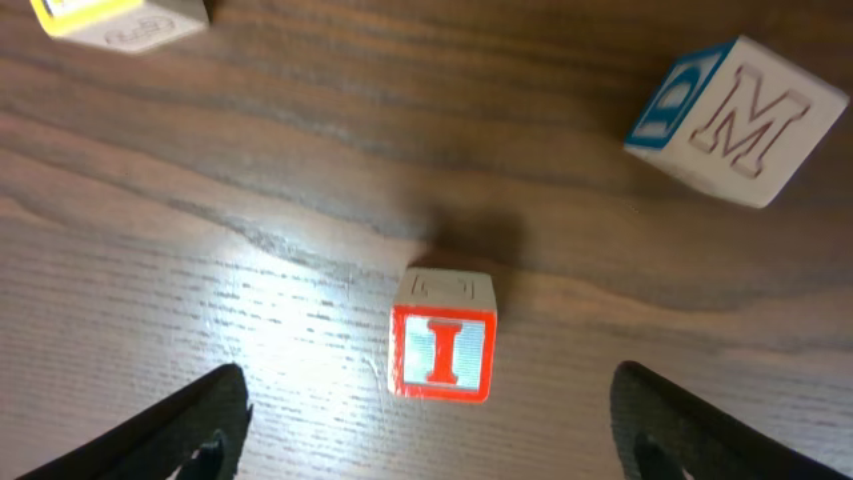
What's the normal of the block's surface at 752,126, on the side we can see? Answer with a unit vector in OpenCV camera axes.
(-0.09, 0.26, -0.96)
